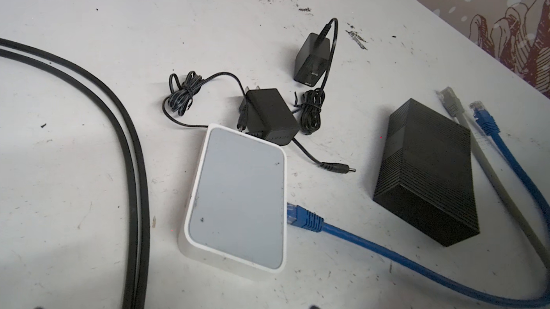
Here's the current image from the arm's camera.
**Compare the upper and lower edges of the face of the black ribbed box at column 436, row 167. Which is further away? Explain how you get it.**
Normal (right, down, forward): (0.44, -0.59, -0.67)
Result: upper

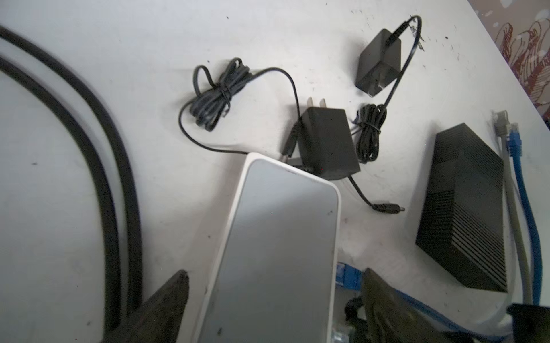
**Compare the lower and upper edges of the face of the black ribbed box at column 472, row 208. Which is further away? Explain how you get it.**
Normal (right, down, forward): (0.35, -0.29, -0.89)
Result: upper

